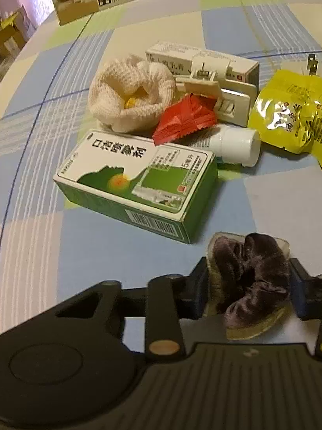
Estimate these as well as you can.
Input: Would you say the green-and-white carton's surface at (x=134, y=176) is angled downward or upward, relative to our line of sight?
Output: upward
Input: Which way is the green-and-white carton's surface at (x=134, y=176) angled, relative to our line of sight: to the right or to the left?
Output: to the left
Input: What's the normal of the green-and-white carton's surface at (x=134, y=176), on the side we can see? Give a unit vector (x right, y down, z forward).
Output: x=-0.25, y=-0.50, z=-0.83
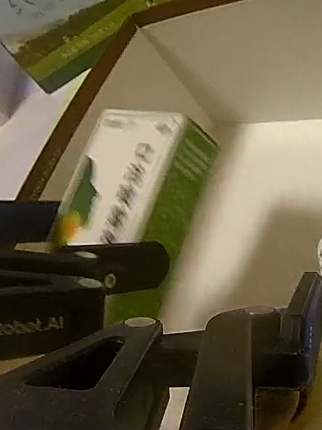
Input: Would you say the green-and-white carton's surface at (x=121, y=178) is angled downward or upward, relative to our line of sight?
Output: upward
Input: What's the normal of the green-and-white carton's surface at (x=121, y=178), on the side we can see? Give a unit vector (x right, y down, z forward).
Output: x=-0.53, y=-0.43, z=-0.74
